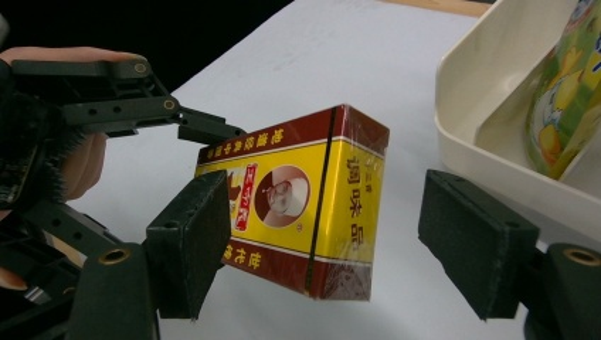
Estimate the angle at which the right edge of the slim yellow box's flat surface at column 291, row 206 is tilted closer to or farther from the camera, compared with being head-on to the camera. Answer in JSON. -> {"direction": "closer", "degrees": 49}
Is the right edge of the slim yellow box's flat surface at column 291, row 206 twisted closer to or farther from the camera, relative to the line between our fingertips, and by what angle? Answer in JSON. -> {"direction": "closer", "degrees": 47}
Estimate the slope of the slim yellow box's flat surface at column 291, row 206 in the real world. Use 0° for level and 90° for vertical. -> 33 degrees.
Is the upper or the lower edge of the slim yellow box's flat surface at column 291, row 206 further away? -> Upper.
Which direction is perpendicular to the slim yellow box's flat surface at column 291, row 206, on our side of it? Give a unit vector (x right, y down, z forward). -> (-0.72, -0.25, -0.64)
